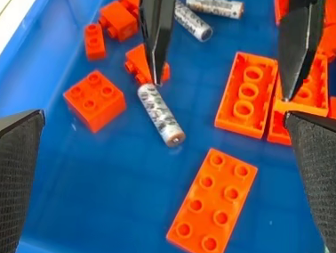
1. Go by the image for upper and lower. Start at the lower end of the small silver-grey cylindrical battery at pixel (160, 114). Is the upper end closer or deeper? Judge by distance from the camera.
Deeper
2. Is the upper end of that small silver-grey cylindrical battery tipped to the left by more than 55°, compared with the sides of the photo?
No
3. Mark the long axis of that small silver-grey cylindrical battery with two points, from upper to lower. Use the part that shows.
(142, 85) and (179, 144)
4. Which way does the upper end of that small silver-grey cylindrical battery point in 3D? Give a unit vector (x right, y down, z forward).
[-0.48, -0.78, 0.40]
